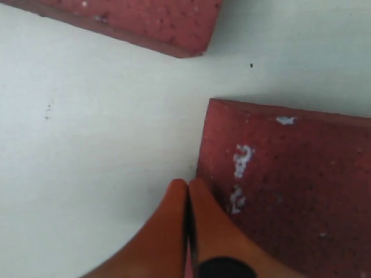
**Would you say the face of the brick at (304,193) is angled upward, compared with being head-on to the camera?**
no

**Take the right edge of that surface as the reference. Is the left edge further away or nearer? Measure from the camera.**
nearer

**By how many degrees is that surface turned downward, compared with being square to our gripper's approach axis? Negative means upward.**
-9

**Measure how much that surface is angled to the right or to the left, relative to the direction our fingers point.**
10° right

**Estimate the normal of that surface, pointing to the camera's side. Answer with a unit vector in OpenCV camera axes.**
(0.17, 0.24, -0.96)

